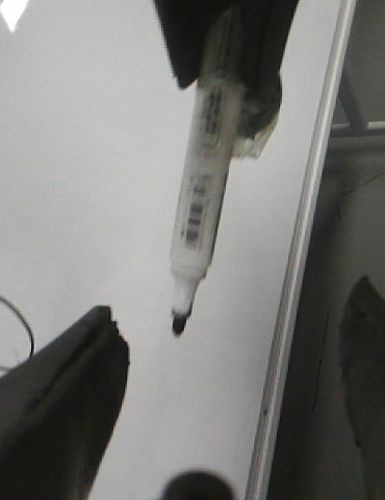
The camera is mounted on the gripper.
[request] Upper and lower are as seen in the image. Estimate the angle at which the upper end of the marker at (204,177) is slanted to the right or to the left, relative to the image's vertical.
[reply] 10° to the right
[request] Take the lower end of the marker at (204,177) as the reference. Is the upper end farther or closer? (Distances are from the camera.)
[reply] closer
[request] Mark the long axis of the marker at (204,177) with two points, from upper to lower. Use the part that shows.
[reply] (233,9) and (176,334)
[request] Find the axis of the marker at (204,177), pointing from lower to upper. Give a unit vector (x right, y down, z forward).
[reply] (0.16, -0.94, -0.29)
